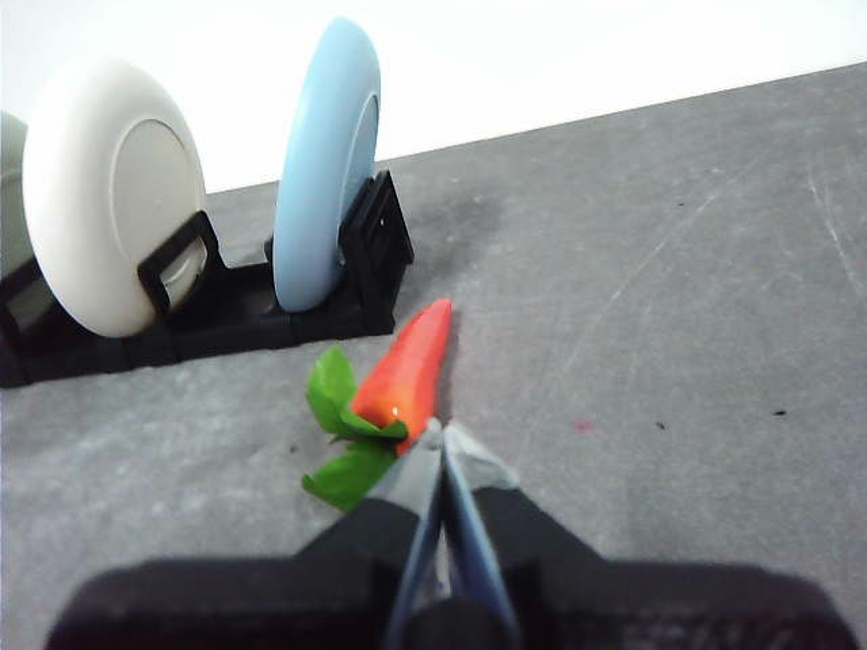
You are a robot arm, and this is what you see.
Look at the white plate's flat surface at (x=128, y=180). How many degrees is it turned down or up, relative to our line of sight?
0 degrees
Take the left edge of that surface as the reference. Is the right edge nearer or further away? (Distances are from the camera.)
further away
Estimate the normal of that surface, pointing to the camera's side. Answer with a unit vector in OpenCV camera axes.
[0.99, 0.07, -0.10]
